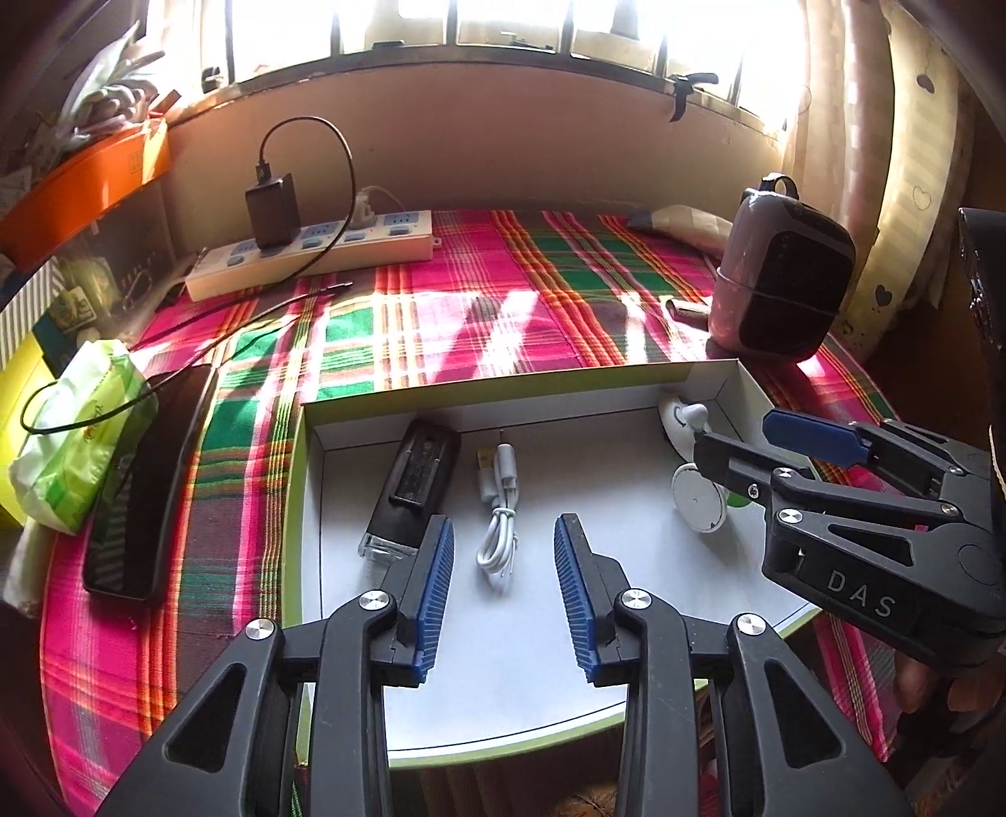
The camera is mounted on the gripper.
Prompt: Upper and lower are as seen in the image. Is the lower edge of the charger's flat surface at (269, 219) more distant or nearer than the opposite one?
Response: more distant

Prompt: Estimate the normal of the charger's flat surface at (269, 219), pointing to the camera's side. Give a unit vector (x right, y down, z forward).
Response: x=0.24, y=0.75, z=-0.61

